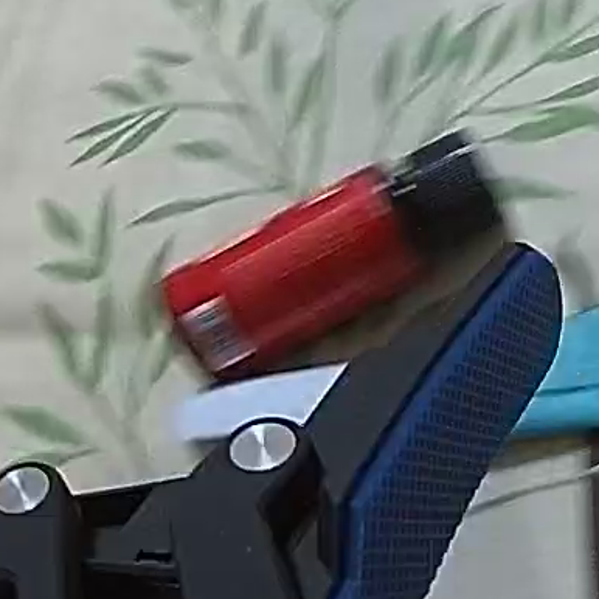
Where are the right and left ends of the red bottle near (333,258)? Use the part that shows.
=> (485,173) and (184,342)
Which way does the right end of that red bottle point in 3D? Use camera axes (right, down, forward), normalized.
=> x=0.86, y=-0.48, z=-0.19
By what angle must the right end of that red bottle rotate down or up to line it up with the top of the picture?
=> turn it 29 deg down
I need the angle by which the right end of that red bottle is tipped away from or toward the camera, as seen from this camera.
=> 8 deg toward
